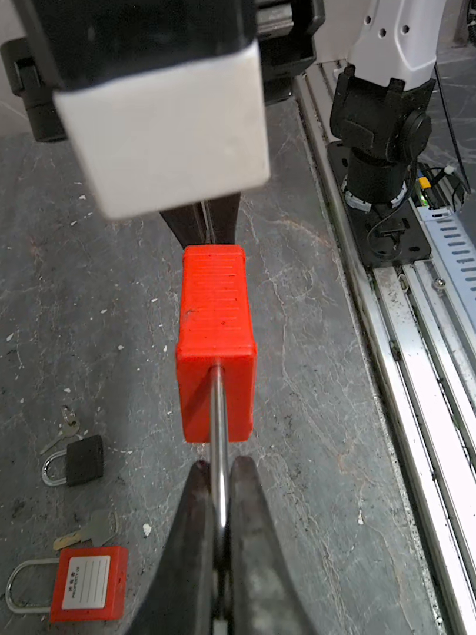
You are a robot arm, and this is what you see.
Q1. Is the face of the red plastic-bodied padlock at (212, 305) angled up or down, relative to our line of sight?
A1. Up.

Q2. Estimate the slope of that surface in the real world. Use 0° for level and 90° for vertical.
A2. 17°.

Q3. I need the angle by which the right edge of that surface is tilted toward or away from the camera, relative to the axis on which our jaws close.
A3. Toward the camera by 1°.

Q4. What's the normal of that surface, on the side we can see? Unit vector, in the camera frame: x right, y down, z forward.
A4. [0.01, -0.73, -0.69]

